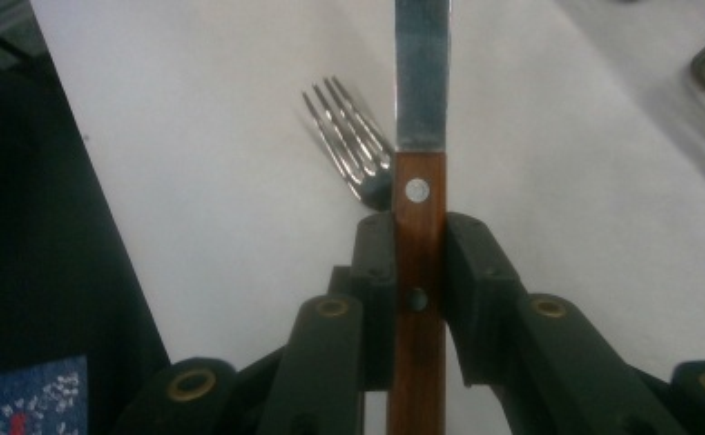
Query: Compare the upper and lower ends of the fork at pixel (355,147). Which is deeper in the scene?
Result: The upper end
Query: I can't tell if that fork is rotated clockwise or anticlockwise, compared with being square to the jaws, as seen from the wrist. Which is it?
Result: Anticlockwise
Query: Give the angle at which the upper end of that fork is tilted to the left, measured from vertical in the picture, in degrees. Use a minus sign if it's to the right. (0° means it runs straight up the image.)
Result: 24
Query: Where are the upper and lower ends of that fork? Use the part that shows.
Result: (324,79) and (384,211)
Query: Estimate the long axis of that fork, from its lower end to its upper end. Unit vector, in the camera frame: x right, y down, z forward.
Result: [-0.37, -0.87, 0.32]
